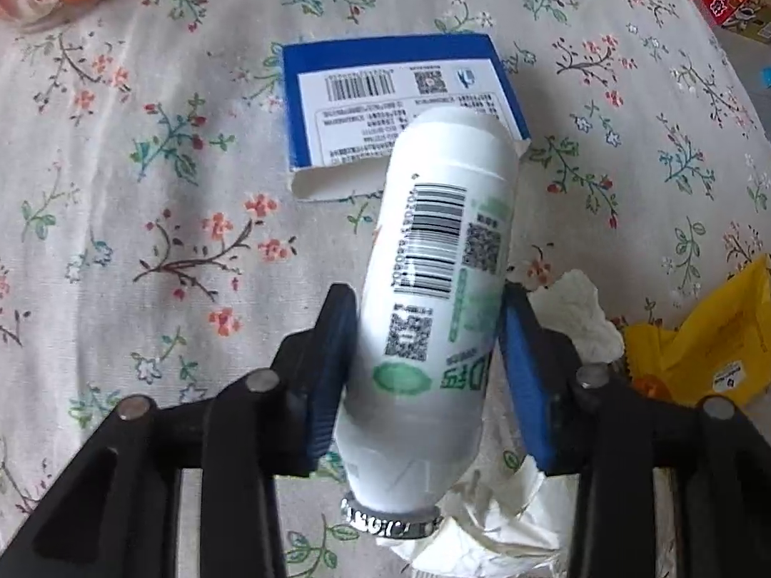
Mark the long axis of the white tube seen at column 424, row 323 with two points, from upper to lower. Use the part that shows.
column 457, row 107 and column 387, row 535
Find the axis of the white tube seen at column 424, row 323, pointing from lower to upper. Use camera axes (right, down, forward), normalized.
(0.18, -0.98, 0.12)
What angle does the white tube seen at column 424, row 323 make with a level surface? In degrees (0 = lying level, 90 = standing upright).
4 deg.
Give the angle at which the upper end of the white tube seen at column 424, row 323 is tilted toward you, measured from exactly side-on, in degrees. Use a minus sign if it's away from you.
-4
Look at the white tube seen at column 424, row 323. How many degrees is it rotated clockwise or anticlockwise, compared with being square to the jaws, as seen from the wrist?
11 deg clockwise.
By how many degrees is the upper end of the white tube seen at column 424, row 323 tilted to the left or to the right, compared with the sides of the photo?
9 deg right.
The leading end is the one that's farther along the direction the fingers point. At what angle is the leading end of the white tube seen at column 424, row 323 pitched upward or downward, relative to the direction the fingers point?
54 deg up.
